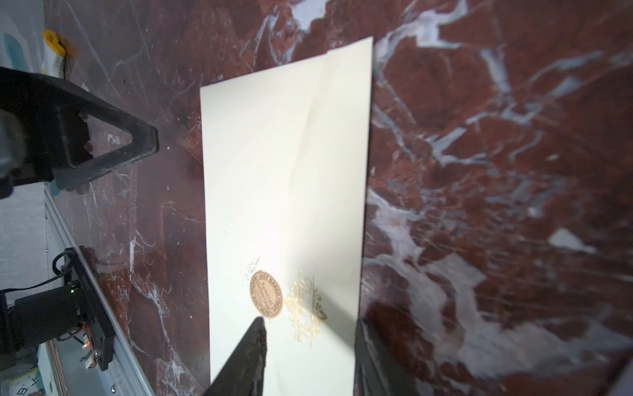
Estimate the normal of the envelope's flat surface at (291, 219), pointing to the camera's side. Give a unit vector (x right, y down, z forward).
[-0.52, 0.08, -0.85]

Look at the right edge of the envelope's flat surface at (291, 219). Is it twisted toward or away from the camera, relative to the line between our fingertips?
toward

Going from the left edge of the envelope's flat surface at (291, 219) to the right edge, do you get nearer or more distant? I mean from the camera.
nearer

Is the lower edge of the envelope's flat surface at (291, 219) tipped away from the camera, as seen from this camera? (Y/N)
Y

